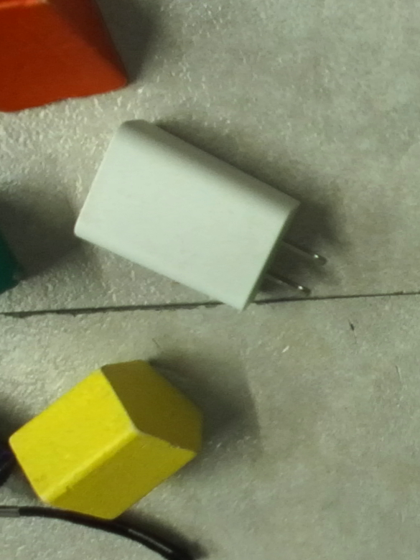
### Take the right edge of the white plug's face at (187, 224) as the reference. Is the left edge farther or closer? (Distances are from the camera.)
farther

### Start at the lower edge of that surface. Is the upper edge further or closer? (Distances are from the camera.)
closer

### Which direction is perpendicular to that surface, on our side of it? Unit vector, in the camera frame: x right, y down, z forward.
(-0.25, 0.23, -0.94)

